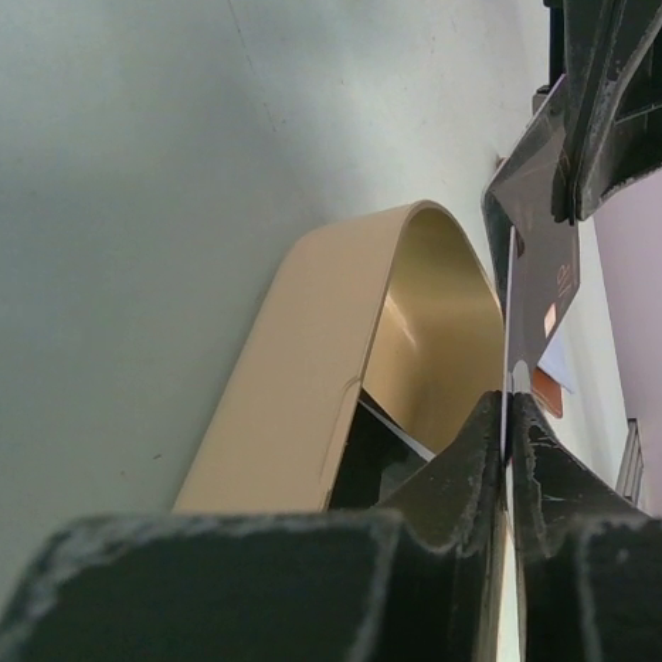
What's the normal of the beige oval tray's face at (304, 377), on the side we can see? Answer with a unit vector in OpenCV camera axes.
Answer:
x=-0.51, y=-0.62, z=-0.60
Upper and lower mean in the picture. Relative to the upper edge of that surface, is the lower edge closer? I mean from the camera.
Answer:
Yes.
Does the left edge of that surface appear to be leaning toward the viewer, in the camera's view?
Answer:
No.
